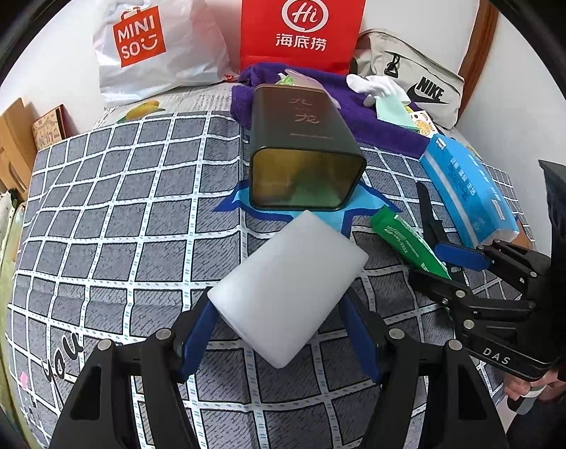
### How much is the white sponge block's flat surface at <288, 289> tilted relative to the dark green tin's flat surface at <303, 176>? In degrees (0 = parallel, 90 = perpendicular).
87°

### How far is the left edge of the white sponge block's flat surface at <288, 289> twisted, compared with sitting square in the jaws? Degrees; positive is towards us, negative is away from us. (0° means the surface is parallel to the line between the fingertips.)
7

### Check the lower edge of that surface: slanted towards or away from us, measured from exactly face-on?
Towards

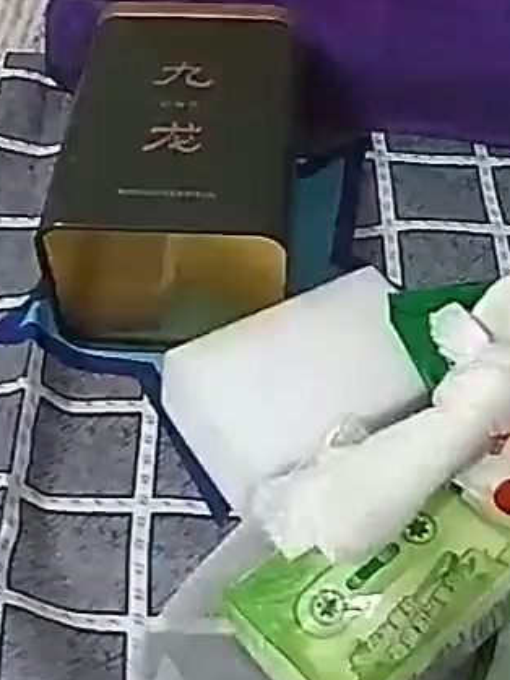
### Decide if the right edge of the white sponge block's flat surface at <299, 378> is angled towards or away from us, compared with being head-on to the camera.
Away

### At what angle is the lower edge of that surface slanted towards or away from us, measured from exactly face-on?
Towards by 33°

